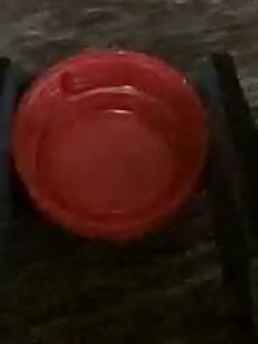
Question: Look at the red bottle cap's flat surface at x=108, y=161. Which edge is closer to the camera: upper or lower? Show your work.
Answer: Normal (right, down, forward): x=0.05, y=-0.21, z=-0.98
Result: Lower

